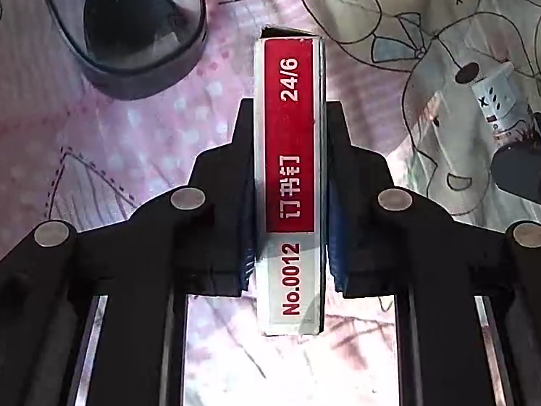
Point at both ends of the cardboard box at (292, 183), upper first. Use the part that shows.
(289, 29) and (295, 334)
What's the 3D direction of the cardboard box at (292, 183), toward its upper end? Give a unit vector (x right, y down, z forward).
(-0.03, -0.94, -0.35)
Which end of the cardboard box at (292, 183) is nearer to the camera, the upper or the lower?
upper
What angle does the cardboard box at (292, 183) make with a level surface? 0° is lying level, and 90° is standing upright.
9°
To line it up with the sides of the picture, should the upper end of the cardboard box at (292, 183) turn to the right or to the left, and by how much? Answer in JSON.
{"turn": "right", "degrees": 1}
